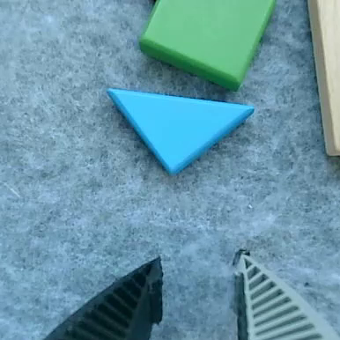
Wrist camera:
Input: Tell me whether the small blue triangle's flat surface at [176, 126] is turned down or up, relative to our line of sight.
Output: Up
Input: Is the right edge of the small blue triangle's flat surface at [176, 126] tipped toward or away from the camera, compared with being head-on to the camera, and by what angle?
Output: 0 degrees
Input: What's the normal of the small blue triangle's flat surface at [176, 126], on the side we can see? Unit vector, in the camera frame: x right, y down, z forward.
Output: (-0.01, -0.16, -0.99)
